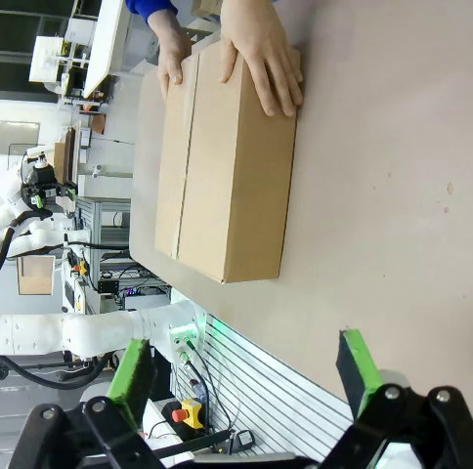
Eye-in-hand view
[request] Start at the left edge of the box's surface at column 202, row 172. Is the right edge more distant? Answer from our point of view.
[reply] nope
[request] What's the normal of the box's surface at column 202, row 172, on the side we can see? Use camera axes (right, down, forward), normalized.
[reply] x=-0.81, y=-0.01, z=-0.59
